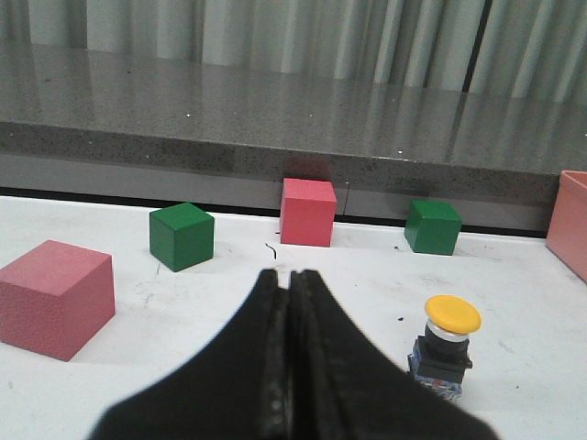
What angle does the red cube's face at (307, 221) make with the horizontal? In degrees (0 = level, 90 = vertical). 89 degrees
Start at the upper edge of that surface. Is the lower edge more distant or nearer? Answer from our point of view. More distant
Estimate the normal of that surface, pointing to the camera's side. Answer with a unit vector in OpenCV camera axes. [0.03, 0.48, -0.88]
